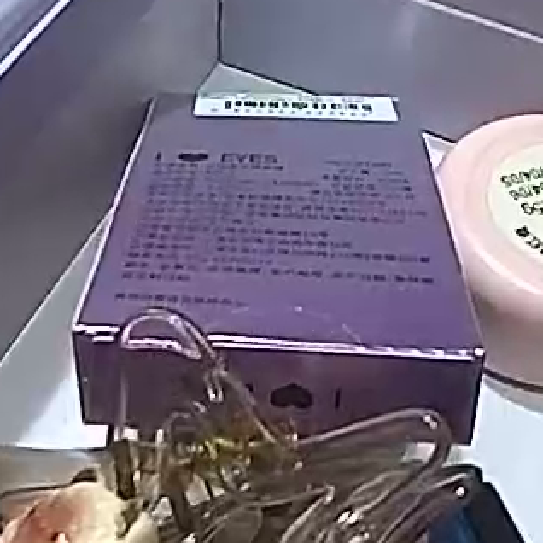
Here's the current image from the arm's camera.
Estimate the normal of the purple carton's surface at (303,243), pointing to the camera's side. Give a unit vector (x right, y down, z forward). [0.04, -0.86, -0.51]
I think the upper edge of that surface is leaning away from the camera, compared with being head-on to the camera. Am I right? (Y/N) Y
